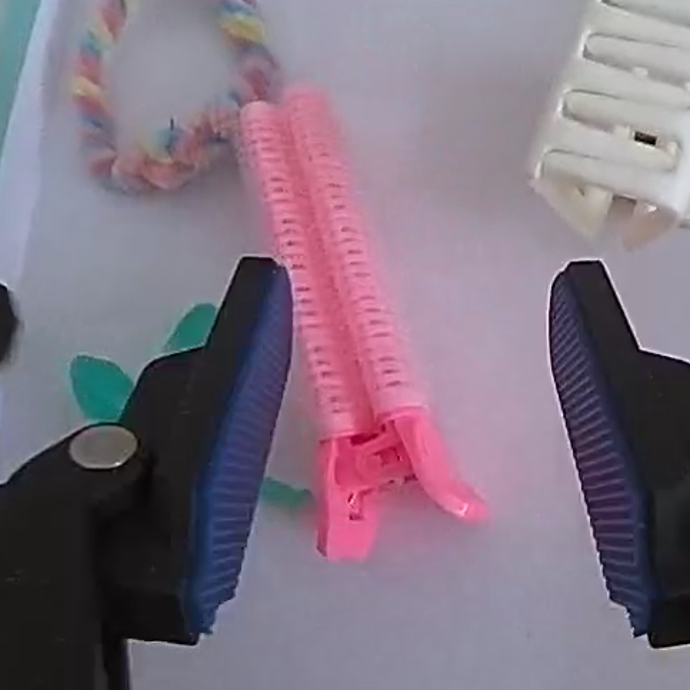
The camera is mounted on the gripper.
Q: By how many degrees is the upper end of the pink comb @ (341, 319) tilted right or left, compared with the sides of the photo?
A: 15 degrees left.
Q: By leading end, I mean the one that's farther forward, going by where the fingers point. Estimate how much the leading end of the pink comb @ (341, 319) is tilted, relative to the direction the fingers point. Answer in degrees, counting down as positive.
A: -39
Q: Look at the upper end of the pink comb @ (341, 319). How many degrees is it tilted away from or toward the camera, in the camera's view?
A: 20 degrees away.
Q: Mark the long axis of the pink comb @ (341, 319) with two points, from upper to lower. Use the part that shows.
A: (282, 89) and (406, 546)
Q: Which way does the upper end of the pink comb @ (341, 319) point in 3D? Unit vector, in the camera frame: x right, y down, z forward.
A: [-0.24, -0.92, 0.30]
